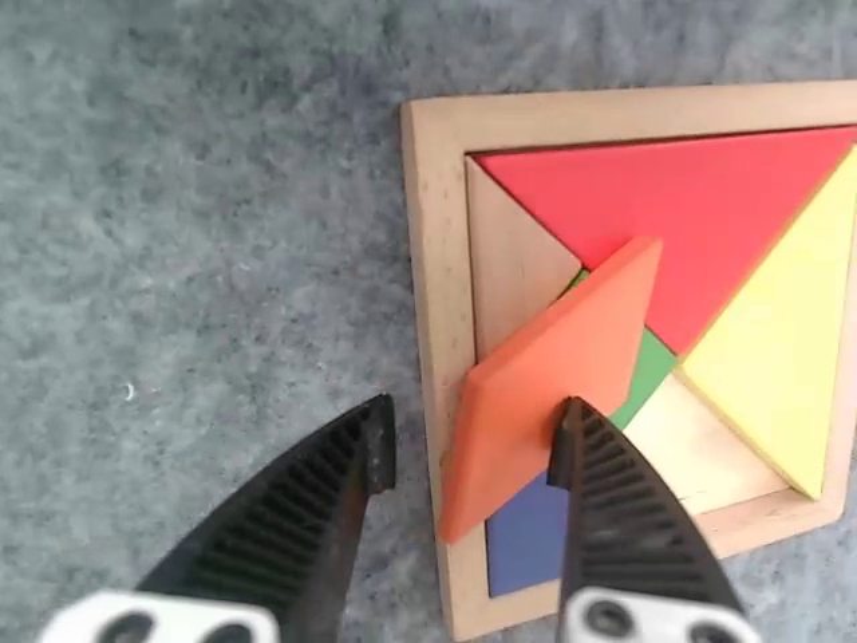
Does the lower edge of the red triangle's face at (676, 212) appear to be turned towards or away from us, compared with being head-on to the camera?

away

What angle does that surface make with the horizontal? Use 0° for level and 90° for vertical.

2 deg

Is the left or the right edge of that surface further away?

right

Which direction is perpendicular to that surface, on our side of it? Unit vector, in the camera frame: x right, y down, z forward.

[0.34, 0.30, -0.89]

